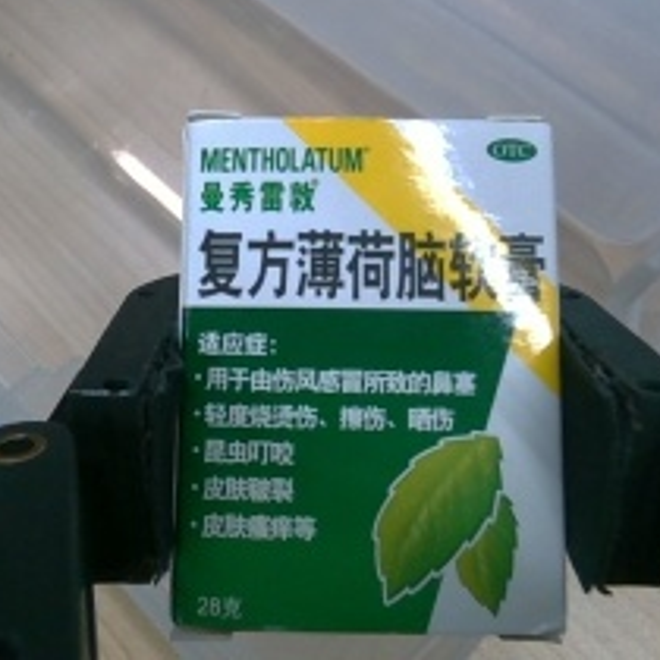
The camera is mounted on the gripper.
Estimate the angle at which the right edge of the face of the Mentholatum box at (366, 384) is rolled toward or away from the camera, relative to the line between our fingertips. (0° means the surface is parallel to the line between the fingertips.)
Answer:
2 degrees toward the camera
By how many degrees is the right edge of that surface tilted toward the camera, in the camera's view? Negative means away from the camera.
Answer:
-4
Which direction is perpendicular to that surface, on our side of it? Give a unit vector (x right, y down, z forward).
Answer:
(0.02, -0.09, -1.00)
